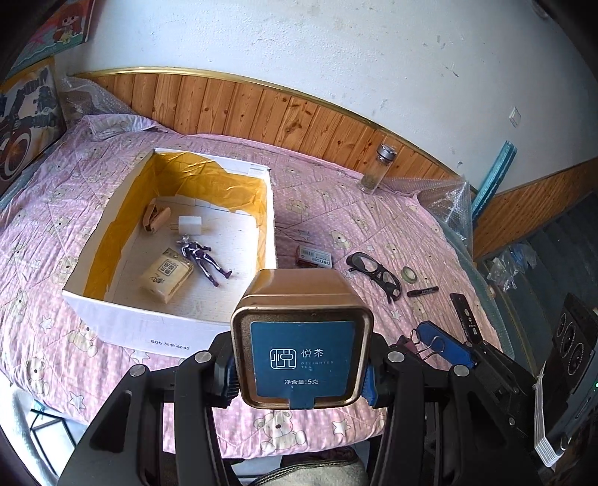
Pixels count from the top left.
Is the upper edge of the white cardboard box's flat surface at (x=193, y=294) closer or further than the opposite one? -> Further
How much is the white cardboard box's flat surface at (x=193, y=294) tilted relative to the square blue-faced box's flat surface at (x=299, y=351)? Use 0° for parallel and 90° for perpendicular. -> 52 deg
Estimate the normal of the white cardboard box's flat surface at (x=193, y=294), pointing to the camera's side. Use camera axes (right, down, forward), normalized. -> x=0.35, y=-0.67, z=-0.65
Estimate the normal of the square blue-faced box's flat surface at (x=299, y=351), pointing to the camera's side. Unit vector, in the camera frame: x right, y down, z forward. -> x=0.01, y=0.06, z=-1.00
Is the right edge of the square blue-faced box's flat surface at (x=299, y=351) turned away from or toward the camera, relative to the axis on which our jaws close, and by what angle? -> 0 deg
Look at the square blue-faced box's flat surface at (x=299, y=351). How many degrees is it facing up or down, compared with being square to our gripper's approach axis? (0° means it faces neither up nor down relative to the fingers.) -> Up by 9 deg
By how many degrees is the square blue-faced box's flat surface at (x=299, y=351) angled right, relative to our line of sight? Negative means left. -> 1
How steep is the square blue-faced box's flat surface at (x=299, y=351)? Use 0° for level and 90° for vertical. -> 52 deg
